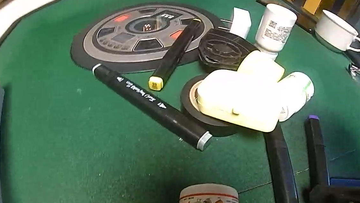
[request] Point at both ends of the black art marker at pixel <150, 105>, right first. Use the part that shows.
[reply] <208, 145> and <93, 67>
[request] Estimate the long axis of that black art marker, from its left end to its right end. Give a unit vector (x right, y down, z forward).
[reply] x=0.76, y=0.49, z=-0.43
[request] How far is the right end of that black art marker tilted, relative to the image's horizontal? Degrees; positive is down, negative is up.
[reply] 34
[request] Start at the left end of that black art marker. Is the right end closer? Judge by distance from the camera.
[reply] yes
